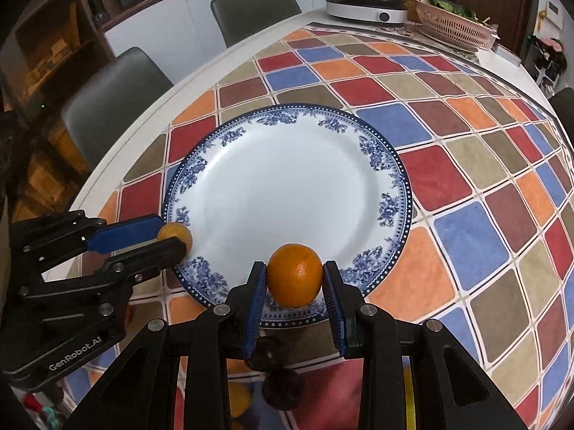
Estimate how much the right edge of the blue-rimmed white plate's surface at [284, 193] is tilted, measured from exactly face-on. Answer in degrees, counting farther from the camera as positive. -11
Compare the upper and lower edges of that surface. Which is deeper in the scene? Upper
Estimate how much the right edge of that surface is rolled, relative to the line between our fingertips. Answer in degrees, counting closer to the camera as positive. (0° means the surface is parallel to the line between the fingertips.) 7
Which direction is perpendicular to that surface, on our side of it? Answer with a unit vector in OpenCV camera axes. [-0.15, -0.43, -0.89]
